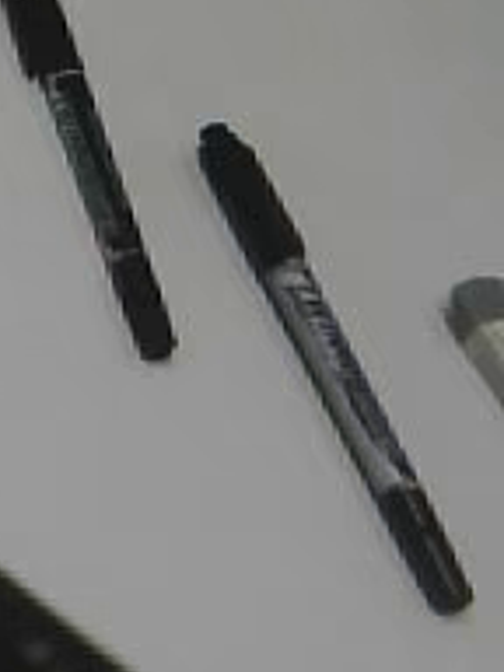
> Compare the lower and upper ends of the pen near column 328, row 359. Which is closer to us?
Lower.
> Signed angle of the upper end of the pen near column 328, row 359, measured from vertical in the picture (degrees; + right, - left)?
-27
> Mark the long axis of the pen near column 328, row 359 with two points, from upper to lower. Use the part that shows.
column 209, row 125 and column 457, row 611
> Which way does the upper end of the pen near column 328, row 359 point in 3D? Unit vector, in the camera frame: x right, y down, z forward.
(-0.33, -0.81, 0.49)
